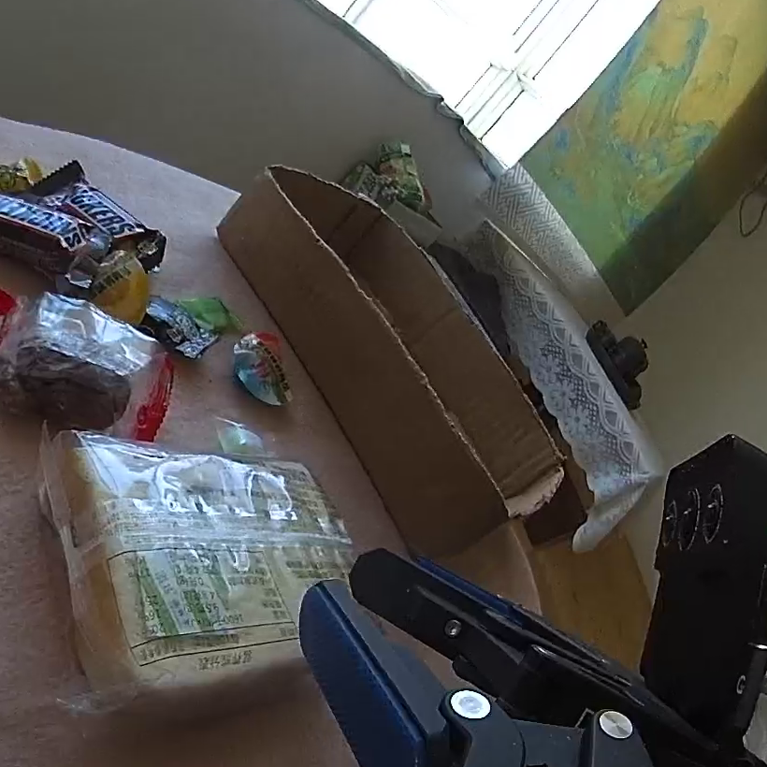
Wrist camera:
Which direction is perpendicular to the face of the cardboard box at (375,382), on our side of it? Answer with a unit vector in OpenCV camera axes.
(-0.56, 0.15, -0.81)
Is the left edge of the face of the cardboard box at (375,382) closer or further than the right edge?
Further.
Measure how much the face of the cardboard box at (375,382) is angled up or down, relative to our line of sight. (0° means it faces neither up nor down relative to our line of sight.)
Down by 10°.
